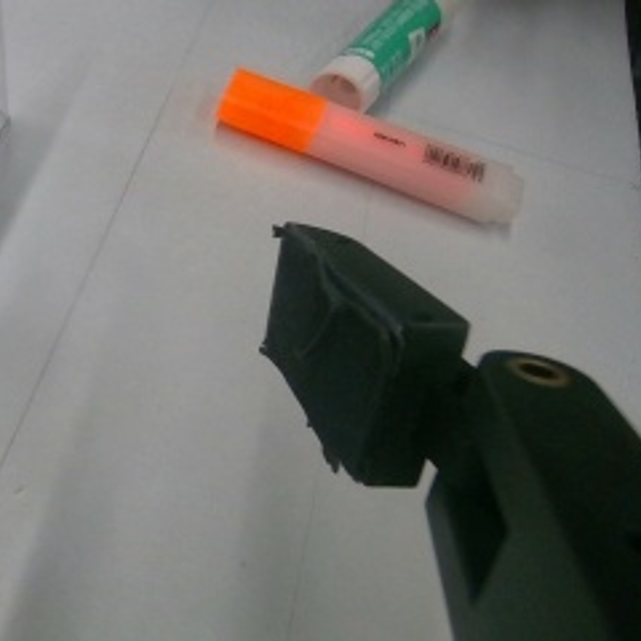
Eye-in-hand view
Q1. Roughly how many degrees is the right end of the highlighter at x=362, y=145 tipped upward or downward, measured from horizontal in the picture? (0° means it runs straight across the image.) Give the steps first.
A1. Ends: right x=521, y=204; left x=224, y=94
Result: downward by 20°

